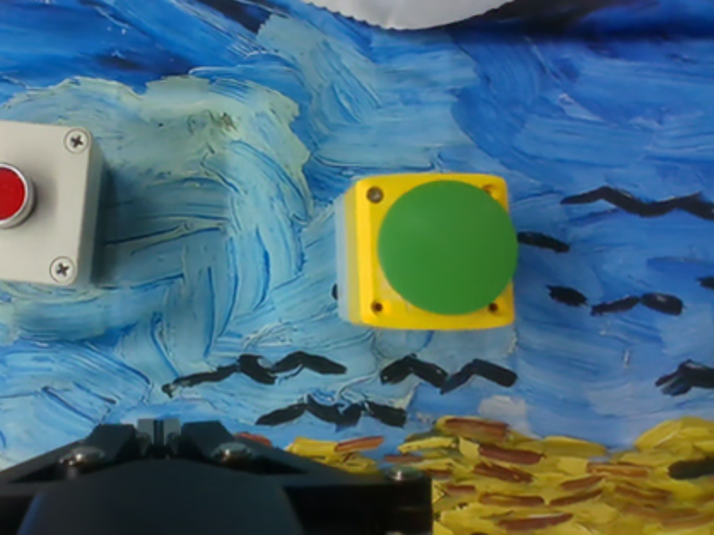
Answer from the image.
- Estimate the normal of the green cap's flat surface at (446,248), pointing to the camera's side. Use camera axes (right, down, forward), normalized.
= [0.15, -0.06, -0.99]
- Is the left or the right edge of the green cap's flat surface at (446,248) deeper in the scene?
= Right
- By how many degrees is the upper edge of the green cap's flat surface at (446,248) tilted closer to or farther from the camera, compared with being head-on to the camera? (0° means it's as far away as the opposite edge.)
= 5 degrees farther
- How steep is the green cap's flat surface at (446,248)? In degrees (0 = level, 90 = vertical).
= 3 degrees
